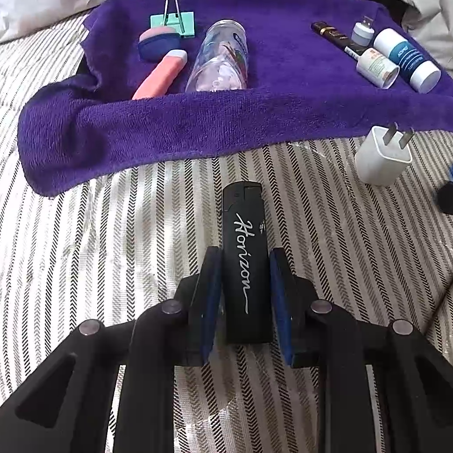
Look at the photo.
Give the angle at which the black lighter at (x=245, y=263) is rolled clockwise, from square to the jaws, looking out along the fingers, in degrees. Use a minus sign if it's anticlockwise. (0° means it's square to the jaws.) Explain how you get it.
Ends: upper (x=240, y=181); lower (x=250, y=343)
Axis, lower to upper (right, down, forward): [-0.04, -0.94, 0.33]
Fingers: [0.05, -0.41, 0.91]
Result: -5

